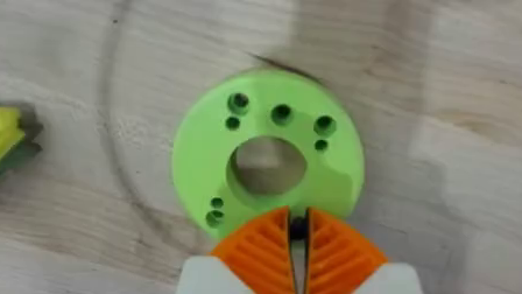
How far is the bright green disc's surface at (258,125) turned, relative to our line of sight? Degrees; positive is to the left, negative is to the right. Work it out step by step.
Normal (right, down, forward): (-0.08, 0.30, -0.95)
Result: 5

